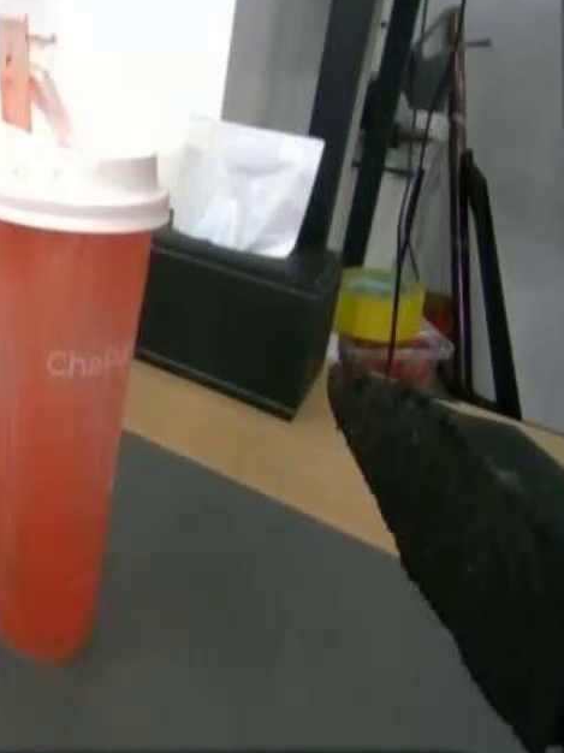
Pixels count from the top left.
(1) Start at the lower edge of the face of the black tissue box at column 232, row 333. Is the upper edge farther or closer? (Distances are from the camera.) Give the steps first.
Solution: Normal (right, down, forward): [-0.21, 0.27, -0.94]
Result: closer
